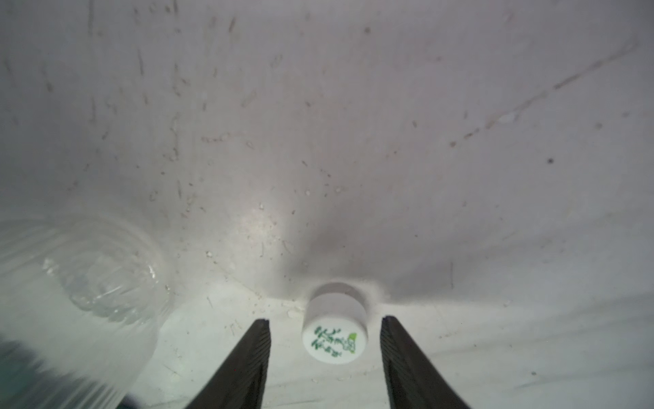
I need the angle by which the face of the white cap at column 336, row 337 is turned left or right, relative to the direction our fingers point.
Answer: 3° left.
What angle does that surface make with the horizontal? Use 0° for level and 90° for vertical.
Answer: 2°.
